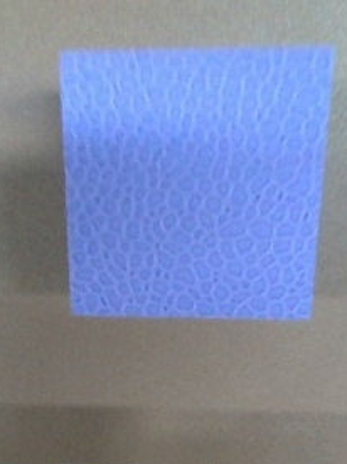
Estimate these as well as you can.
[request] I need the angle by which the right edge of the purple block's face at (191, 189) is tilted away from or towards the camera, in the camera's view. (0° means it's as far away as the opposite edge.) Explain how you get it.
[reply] Normal (right, down, forward): (-0.05, 0.14, -0.99)
Result: towards by 1°
